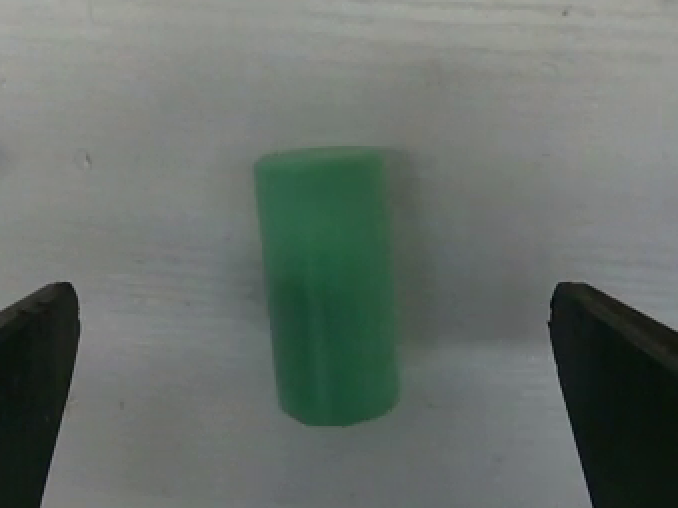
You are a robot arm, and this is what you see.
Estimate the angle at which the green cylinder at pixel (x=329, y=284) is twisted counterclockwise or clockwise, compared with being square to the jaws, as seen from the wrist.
counterclockwise by 7 deg
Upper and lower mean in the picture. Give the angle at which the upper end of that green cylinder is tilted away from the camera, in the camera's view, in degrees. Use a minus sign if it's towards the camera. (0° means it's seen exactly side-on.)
-14
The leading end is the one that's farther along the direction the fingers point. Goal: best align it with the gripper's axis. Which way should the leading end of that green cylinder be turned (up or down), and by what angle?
turn it down by 47 deg
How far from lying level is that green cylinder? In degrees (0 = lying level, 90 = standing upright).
1 deg
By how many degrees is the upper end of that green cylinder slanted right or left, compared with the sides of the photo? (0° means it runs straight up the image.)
left by 5 deg
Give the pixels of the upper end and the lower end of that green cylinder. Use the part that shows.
(x=316, y=148) and (x=341, y=425)
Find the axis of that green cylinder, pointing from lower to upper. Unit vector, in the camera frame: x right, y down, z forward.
(-0.09, -0.98, -0.20)
